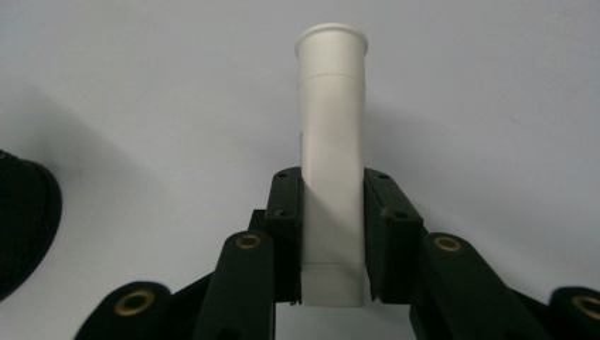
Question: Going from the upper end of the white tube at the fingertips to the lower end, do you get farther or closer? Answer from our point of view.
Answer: closer

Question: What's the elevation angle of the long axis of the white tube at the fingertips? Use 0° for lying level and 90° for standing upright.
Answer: 14 degrees

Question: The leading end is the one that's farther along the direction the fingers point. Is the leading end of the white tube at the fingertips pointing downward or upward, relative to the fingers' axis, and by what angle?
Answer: 63 degrees up

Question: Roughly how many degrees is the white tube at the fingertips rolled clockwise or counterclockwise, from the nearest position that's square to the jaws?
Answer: 4 degrees CW

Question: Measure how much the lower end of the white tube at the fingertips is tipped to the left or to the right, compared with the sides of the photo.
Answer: 3 degrees left

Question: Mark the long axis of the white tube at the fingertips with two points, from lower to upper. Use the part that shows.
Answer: (327, 306) and (340, 23)

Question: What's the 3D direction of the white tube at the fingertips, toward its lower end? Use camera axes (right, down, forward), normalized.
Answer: (-0.06, 0.99, -0.16)

